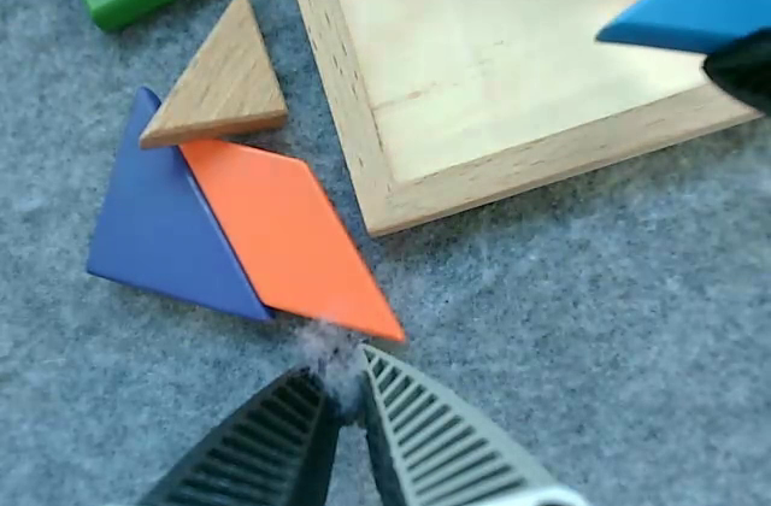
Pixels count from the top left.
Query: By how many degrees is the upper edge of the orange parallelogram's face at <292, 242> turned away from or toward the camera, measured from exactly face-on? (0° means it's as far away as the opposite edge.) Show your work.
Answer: Normal (right, down, forward): x=-0.08, y=-0.09, z=-0.99
Result: away by 7 degrees
